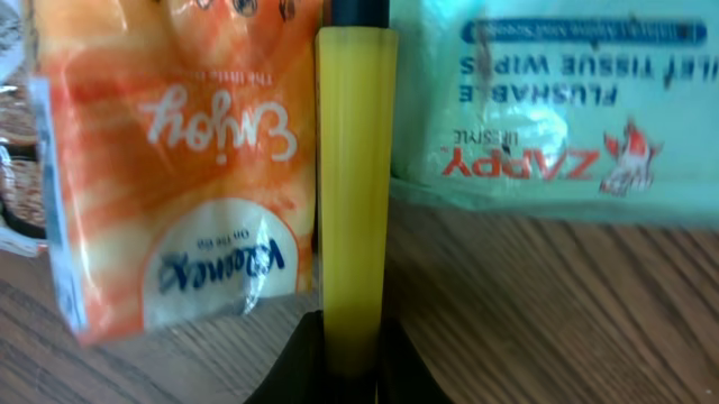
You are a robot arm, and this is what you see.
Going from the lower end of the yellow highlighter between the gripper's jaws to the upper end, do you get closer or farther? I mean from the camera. Closer
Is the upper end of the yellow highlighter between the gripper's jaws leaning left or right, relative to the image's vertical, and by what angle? 1° right
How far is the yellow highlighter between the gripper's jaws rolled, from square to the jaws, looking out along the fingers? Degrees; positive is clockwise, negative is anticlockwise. 0
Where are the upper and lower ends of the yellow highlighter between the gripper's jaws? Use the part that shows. (357, 0) and (352, 378)
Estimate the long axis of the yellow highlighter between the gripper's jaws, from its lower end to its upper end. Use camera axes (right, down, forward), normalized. [0.02, -0.96, -0.26]
